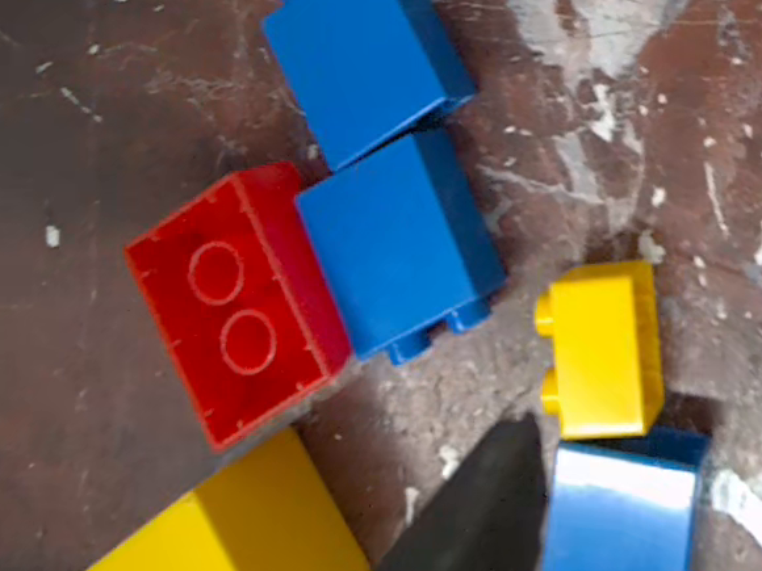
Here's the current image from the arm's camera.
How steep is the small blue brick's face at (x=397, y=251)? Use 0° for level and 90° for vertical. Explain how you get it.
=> Normal (right, down, forward): (-0.51, 0.23, -0.83)
Up: (-0.50, 0.23, -0.83)
Result: 1°.
